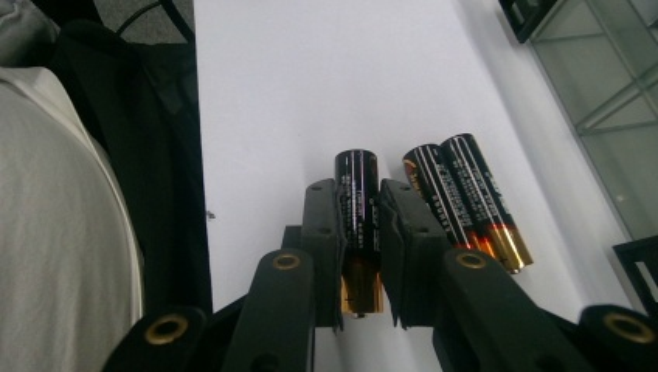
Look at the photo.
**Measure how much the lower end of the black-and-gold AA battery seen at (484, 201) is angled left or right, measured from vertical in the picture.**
Right by 25°.

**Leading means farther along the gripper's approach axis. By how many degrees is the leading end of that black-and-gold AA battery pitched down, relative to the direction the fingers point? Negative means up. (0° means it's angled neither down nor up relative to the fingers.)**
-48

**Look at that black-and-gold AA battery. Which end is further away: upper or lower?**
Upper.

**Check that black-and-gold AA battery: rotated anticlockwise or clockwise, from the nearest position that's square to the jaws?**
Anticlockwise.

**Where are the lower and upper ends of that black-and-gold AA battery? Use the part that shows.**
(517, 271) and (454, 136)

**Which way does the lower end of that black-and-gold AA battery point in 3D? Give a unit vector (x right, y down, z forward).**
x=0.25, y=0.89, z=-0.38

